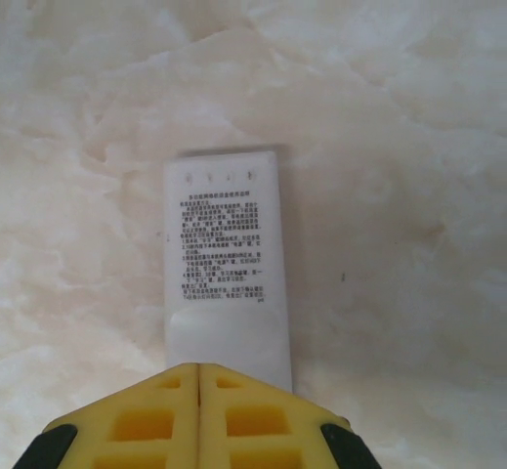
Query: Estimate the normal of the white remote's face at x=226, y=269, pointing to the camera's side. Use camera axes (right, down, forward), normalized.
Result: (0.00, -0.21, -0.98)
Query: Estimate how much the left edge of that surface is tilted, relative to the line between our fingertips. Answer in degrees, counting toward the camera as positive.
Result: -9
